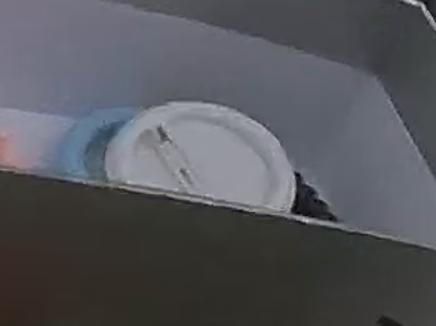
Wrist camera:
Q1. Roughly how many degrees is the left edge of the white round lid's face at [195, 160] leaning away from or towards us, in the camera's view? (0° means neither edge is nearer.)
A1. 16° towards us.

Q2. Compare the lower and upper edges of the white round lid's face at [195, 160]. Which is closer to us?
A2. The lower edge.

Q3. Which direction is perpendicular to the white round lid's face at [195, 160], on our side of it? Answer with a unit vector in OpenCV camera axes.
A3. [0.24, -0.62, -0.74]

